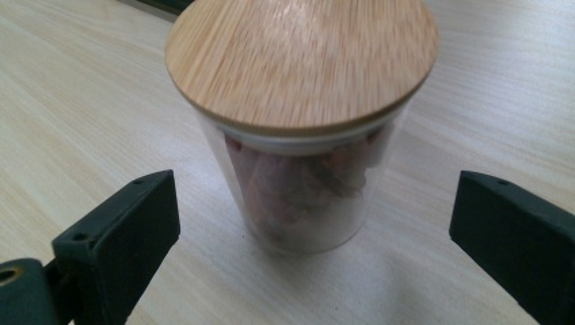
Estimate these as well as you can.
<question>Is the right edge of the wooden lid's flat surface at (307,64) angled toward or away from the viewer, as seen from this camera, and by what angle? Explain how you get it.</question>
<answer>Normal (right, down, forward): x=-0.07, y=-0.55, z=-0.83
Result: toward the viewer by 2 deg</answer>
